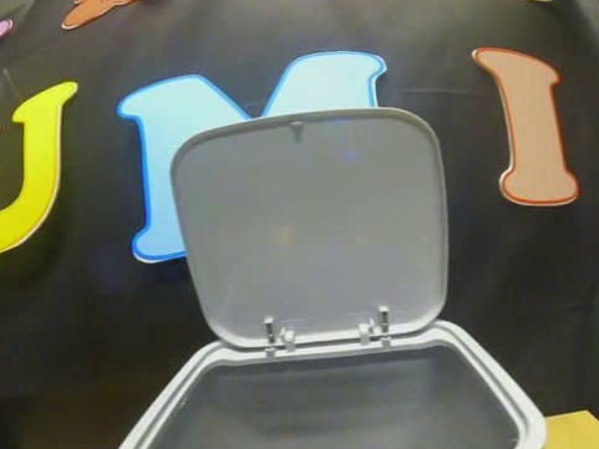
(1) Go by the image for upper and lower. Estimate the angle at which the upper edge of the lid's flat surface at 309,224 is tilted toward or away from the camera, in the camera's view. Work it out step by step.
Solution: Normal (right, down, forward): x=-0.05, y=0.11, z=-0.99
Result: toward by 6°
